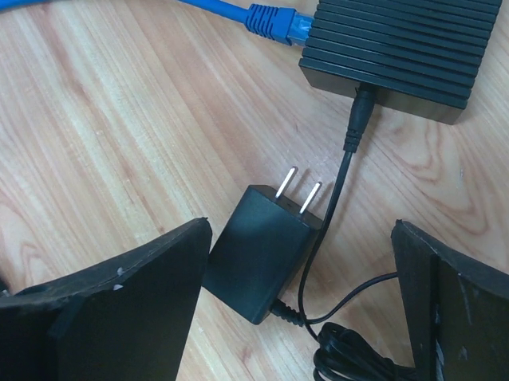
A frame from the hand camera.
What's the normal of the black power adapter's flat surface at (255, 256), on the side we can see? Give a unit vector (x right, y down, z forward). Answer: (-0.36, 0.01, -0.93)
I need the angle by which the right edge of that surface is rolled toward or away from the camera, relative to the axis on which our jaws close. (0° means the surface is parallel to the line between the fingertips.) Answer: toward by 11°
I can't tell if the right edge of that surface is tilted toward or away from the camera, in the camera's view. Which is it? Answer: toward
